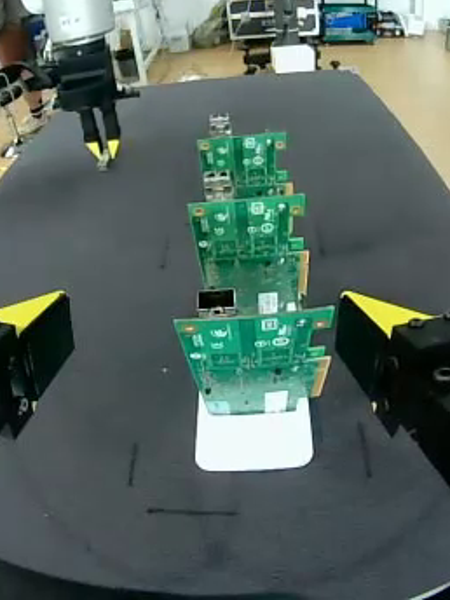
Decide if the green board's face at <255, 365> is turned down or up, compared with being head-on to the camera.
down
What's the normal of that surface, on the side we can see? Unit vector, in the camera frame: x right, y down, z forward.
(-0.02, 0.79, -0.61)
